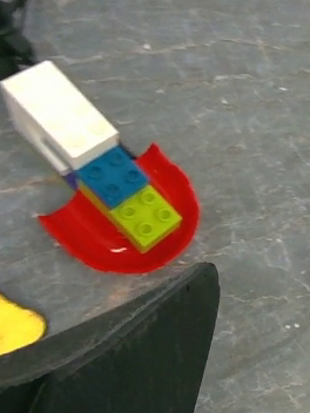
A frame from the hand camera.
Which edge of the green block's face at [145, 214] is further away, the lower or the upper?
The upper edge.
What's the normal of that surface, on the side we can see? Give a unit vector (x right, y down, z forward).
x=0.02, y=-0.29, z=-0.96
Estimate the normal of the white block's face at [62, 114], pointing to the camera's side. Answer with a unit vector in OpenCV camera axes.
x=0.01, y=-0.29, z=-0.96
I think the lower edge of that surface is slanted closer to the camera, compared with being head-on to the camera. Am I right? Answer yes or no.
Yes.
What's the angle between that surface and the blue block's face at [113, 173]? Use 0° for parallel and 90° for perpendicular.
8 deg.
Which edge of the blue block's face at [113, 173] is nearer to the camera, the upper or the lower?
The lower edge.
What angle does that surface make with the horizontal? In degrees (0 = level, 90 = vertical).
9 deg.
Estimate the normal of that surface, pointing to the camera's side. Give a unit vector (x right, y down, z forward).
x=0.11, y=-0.20, z=-0.97
